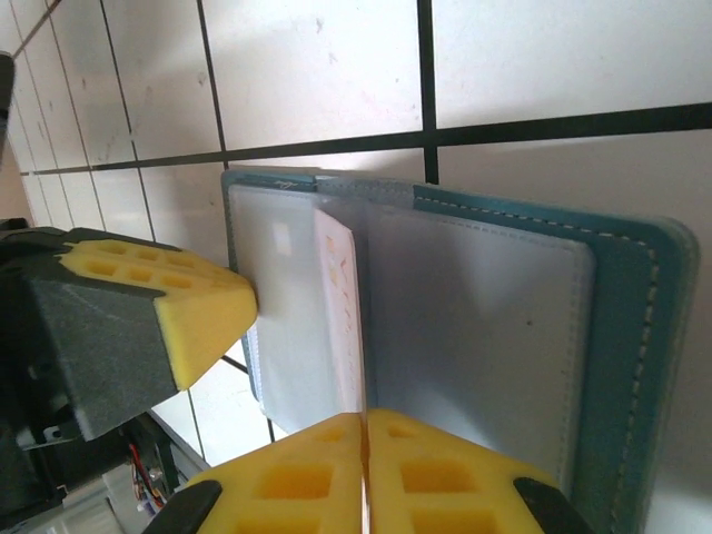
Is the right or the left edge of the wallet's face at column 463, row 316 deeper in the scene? The left edge.
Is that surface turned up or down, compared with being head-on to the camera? Down.
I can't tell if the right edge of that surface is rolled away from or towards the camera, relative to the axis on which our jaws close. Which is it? Towards the camera.
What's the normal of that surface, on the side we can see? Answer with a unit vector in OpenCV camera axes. [-0.71, 0.22, -0.67]
